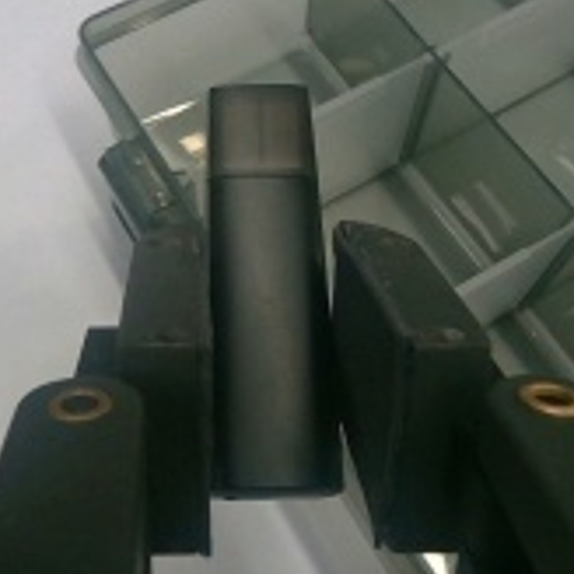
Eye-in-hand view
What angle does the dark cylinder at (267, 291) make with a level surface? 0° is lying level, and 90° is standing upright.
4°
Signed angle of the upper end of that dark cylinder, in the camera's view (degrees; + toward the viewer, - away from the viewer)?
-29
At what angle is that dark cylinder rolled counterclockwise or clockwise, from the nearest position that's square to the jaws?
2° CCW
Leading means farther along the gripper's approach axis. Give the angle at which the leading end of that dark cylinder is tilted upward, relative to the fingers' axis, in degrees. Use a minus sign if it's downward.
46
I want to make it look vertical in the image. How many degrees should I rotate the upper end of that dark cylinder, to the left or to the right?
Turn it 4° right
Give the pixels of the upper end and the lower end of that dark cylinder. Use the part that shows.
(254, 83) and (280, 497)
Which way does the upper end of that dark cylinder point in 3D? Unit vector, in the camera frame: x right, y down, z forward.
[-0.07, -0.89, 0.46]
